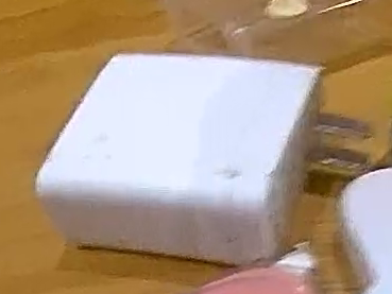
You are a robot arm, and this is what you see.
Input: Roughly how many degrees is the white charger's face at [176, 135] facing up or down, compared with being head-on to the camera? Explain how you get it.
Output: Normal (right, down, forward): [-0.18, -0.66, -0.73]
Result: up by 43°
